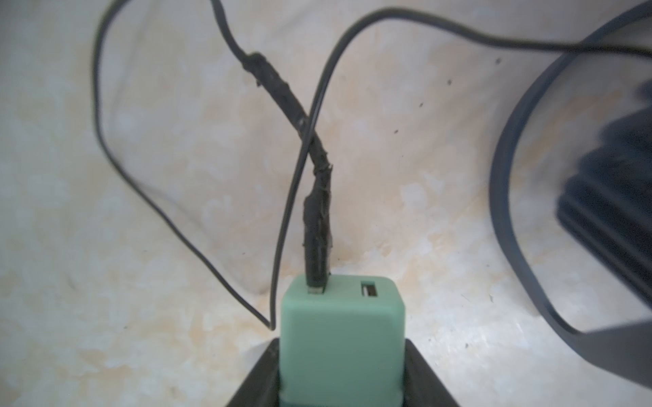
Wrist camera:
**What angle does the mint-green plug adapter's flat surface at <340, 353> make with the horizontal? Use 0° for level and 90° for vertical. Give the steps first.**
Normal (right, down, forward): x=-0.08, y=-0.03, z=-1.00
Up: x=-0.19, y=0.09, z=-0.98
Result: 9°

